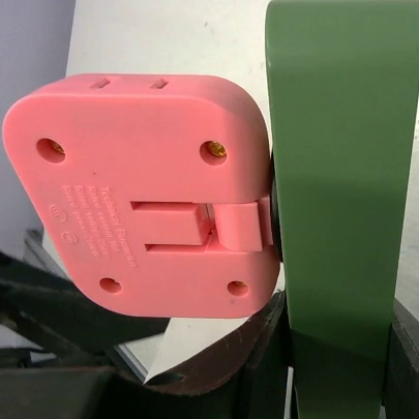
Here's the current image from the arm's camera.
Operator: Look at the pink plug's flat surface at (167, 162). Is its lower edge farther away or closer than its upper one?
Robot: farther away
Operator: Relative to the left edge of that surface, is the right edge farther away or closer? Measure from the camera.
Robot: closer
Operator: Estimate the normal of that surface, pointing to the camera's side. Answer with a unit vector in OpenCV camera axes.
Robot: (-0.24, 0.49, -0.84)
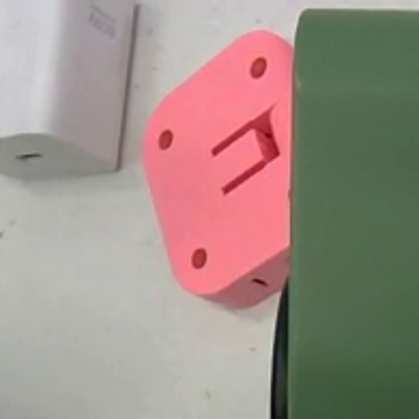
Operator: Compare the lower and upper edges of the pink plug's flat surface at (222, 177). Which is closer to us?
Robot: the lower edge
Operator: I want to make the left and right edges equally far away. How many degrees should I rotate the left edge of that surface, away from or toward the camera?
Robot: turn it toward the camera by 42 deg
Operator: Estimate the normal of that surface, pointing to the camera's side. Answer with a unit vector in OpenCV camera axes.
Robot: (-0.65, -0.30, -0.70)
